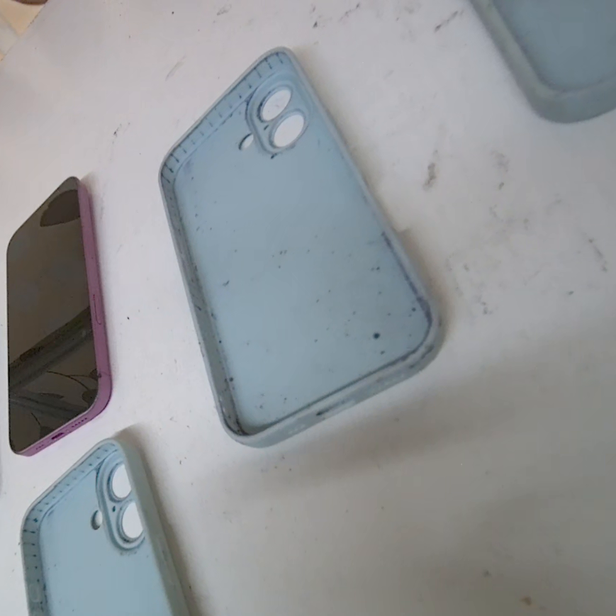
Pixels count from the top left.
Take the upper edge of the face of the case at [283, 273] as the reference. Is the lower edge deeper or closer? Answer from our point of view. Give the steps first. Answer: Normal (right, down, forward): (-0.40, -0.43, -0.81)
Result: Closer.
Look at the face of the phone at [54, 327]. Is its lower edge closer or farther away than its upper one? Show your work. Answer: Normal (right, down, forward): (-0.40, -0.41, -0.82)
Result: Closer.
